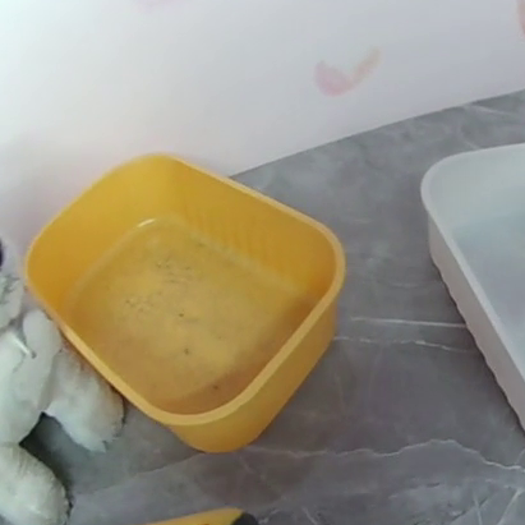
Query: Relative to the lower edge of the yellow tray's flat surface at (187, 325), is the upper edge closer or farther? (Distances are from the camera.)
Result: farther
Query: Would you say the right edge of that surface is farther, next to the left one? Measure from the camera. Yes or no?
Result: no
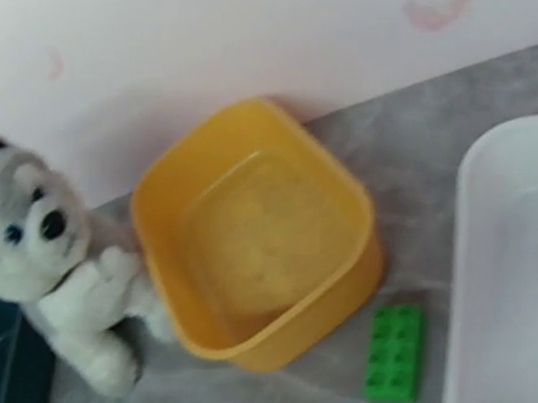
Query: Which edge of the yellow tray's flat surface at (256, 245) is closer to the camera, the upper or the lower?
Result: the lower edge
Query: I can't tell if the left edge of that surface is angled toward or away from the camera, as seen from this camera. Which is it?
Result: away from the camera
